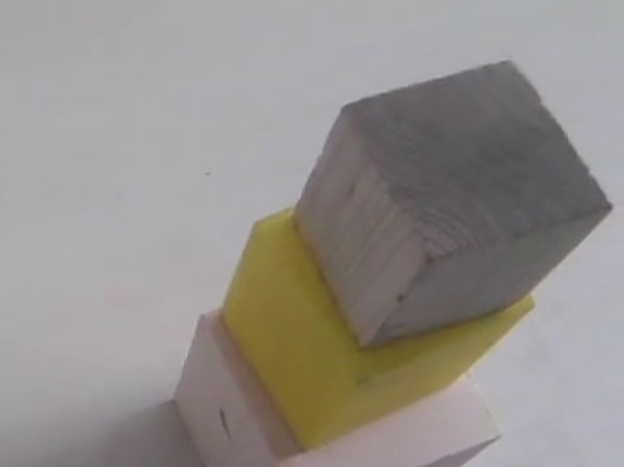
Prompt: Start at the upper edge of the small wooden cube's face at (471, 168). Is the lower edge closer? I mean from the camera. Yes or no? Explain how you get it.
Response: Normal (right, down, forward): (0.26, -0.53, -0.81)
Result: Yes

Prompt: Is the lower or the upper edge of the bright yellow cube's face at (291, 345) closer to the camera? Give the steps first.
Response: Normal (right, down, forward): (-0.81, 0.33, -0.49)
Result: The upper edge

